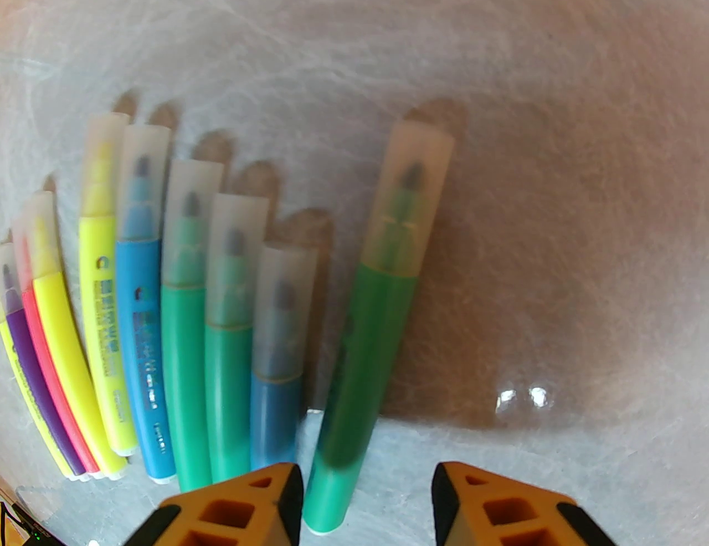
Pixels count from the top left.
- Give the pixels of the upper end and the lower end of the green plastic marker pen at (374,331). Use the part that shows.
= (425,124) and (316,533)
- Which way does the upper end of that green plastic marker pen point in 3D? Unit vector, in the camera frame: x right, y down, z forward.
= [0.24, -0.96, -0.11]
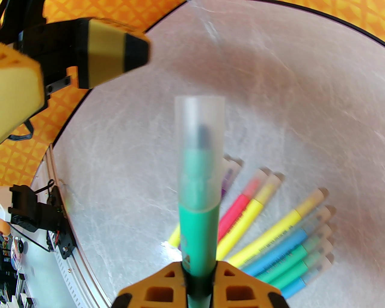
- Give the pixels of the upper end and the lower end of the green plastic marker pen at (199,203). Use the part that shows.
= (201,96) and (196,307)
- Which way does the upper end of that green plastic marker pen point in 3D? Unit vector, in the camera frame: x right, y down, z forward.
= [0.01, -0.97, -0.24]
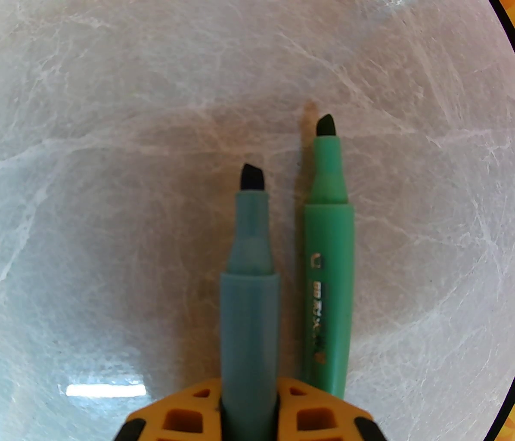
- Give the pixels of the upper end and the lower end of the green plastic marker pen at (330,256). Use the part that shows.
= (324,114) and (320,397)
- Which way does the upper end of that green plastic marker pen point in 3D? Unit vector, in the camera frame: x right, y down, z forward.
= [-0.03, -1.00, -0.03]
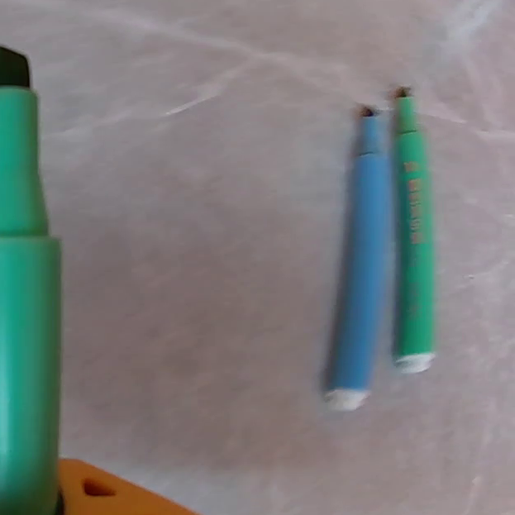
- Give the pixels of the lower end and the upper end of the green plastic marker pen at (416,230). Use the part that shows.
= (412,372) and (401,88)
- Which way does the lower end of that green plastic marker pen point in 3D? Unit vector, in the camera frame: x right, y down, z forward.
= [-0.06, 0.96, -0.28]
